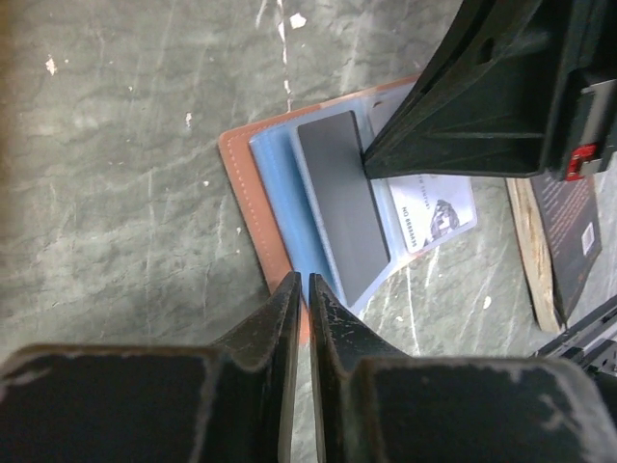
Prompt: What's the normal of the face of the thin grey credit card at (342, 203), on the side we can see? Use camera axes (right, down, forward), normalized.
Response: [0.70, -0.01, -0.72]

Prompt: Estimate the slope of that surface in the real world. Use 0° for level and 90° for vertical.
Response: 10 deg

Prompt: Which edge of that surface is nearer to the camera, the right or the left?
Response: left

